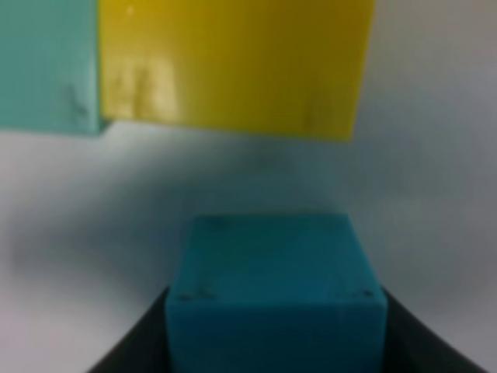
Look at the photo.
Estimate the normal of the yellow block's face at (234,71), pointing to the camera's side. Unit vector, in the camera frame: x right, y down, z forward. [0.00, 0.26, -0.97]
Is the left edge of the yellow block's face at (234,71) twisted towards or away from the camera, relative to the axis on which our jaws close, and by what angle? 1° away
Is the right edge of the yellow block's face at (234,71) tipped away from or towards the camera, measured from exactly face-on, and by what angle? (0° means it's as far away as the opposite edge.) 2° towards
